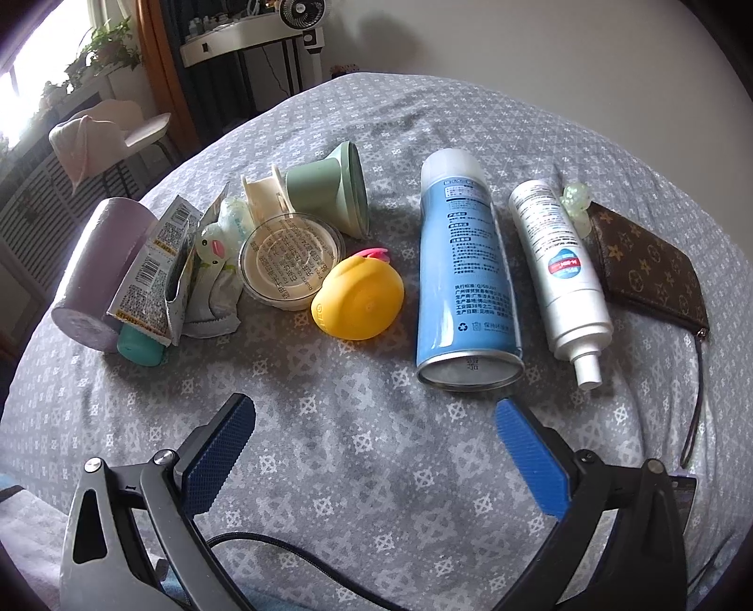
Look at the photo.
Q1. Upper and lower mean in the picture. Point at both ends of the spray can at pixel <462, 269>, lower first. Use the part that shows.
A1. <465, 391> and <448, 148>

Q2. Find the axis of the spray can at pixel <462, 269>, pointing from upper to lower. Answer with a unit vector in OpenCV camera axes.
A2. [-0.11, 0.87, -0.47]

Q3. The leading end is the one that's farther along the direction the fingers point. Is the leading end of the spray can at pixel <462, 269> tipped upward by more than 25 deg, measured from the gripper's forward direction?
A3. Yes.

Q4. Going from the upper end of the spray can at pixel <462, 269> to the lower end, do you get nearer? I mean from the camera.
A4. Yes.

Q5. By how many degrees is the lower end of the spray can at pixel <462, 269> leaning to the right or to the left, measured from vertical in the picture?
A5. 4 deg right.

